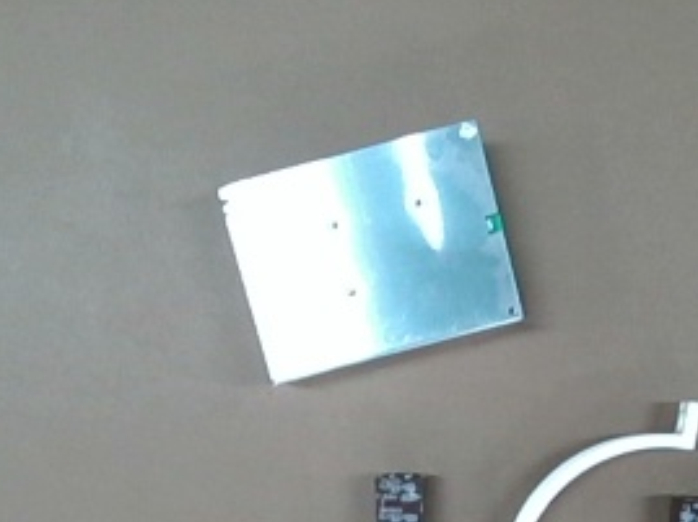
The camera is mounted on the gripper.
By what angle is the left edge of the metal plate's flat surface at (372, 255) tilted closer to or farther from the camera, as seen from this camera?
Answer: farther by 4 deg
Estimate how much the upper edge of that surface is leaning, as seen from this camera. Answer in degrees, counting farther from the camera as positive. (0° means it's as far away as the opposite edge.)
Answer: 4
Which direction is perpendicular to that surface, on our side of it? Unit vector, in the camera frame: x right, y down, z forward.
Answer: [-0.08, -0.07, -0.99]
